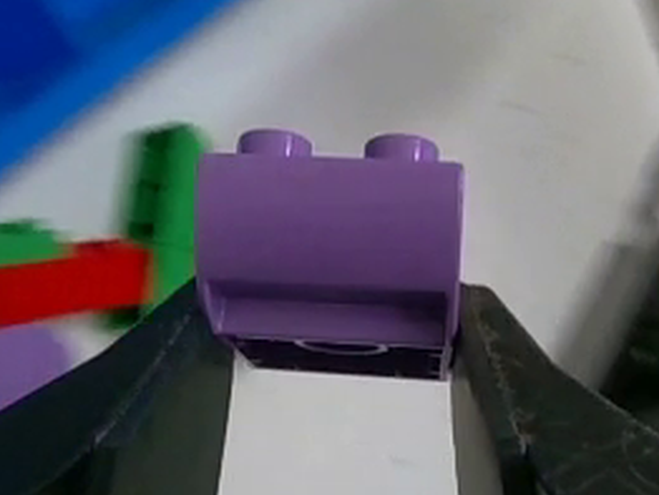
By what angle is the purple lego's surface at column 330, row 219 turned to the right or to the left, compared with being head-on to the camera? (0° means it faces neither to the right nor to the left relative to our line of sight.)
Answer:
left by 8 degrees
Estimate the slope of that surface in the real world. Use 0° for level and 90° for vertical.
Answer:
56 degrees
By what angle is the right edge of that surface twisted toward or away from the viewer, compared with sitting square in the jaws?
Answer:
toward by 5 degrees
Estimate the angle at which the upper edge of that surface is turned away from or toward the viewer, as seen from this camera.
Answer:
toward by 3 degrees
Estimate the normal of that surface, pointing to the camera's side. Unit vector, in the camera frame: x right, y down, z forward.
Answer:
[-0.15, 0.08, -0.99]
